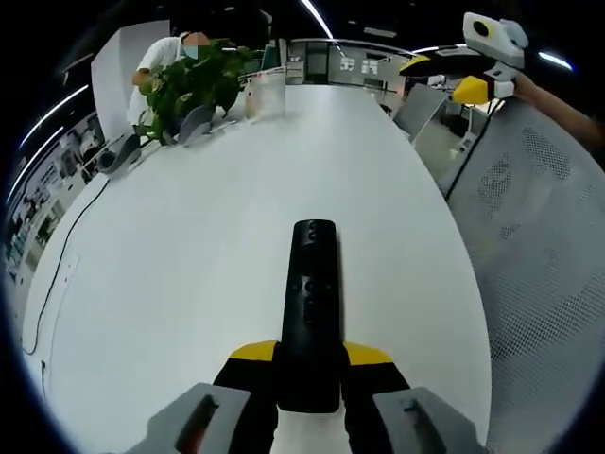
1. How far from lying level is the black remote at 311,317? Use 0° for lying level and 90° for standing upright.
1 deg.
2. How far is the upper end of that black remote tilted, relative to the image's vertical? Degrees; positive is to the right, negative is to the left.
1
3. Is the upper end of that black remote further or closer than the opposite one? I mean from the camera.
Further.
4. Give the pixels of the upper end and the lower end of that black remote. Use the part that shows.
313,219 and 309,412
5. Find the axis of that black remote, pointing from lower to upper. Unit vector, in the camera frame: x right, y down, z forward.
x=0.05, y=-0.74, z=0.68
